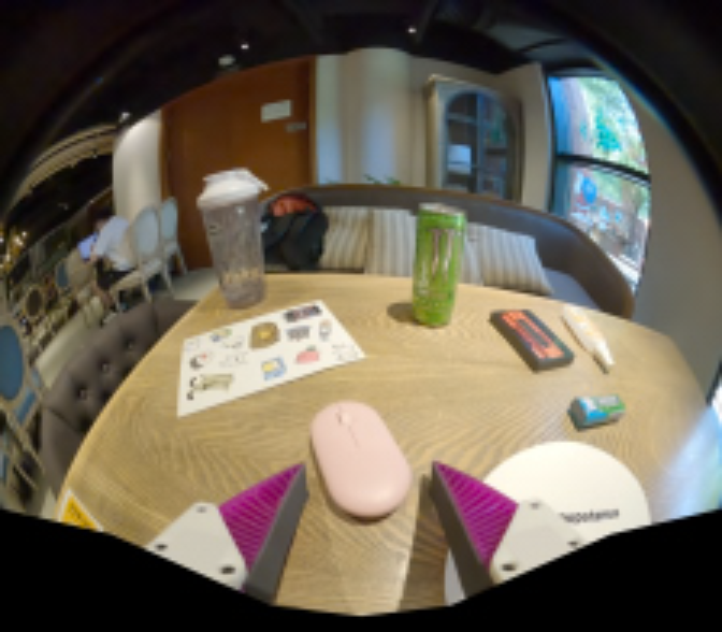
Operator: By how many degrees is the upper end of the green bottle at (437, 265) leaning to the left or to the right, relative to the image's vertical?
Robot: to the right by 7 degrees
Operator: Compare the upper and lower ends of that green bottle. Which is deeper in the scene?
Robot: the lower end
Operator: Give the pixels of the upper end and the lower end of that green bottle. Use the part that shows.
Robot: (443, 207) and (429, 324)
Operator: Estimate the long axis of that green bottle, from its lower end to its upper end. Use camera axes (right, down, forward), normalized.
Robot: [0.00, -0.88, -0.48]
